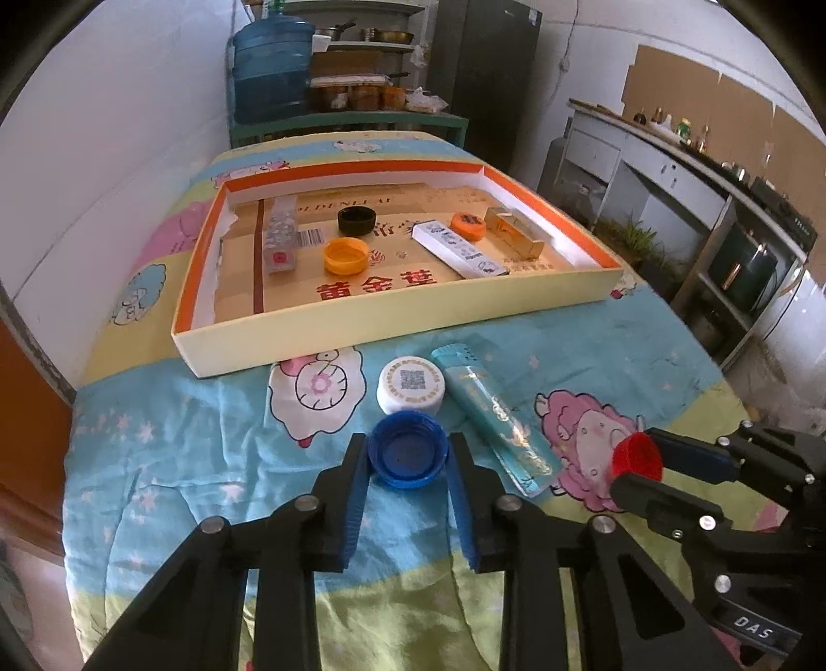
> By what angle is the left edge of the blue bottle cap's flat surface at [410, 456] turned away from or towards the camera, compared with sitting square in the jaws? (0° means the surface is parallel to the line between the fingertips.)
2° towards
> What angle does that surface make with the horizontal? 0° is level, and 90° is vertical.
15°
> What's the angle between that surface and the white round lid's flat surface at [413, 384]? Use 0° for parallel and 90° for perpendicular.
15°
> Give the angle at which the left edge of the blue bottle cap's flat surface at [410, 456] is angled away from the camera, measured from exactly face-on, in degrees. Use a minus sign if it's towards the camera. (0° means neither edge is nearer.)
-3
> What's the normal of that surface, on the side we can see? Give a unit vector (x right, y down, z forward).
(0.06, -0.49, -0.87)
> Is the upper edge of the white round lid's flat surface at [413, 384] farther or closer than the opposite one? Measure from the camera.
farther
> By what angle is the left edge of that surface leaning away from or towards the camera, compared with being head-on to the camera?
8° towards
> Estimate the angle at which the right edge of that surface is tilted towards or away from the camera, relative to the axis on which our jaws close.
5° away
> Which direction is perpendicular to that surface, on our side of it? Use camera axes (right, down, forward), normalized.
(0.11, -0.69, -0.72)
